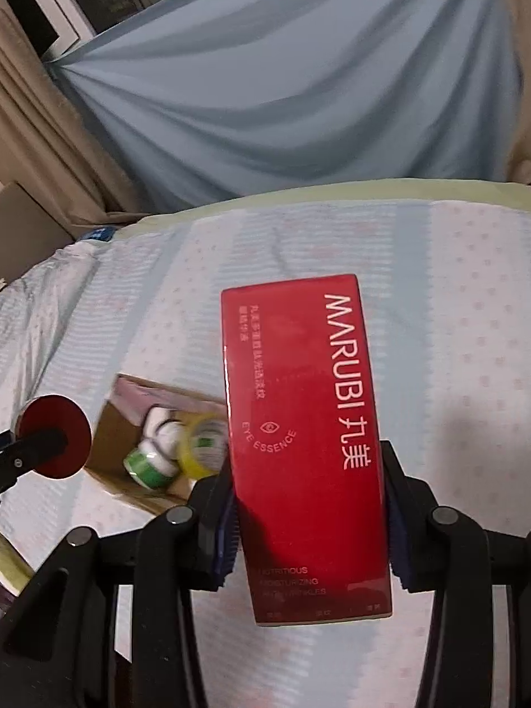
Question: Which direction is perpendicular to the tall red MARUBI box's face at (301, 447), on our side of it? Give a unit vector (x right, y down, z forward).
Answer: [-0.10, -0.12, -0.99]

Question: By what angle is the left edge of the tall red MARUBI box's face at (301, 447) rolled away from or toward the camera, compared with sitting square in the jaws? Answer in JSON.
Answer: {"direction": "toward", "degrees": 1}

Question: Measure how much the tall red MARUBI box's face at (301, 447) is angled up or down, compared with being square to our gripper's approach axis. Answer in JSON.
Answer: {"direction": "up", "degrees": 21}

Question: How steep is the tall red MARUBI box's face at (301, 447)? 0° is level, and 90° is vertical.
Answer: 29 deg.

